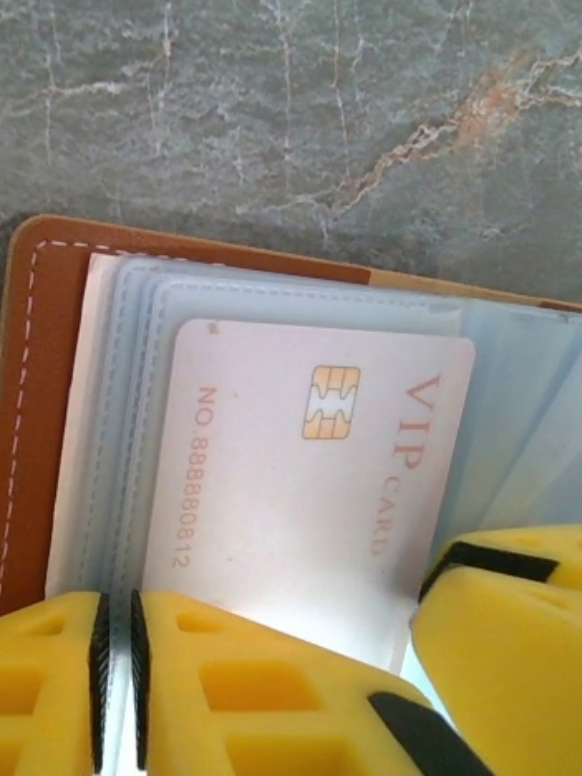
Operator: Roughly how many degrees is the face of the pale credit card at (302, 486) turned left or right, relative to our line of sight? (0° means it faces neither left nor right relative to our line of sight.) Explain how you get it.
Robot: Normal (right, down, forward): (0.59, 0.25, -0.77)
Result: Right by 39 deg
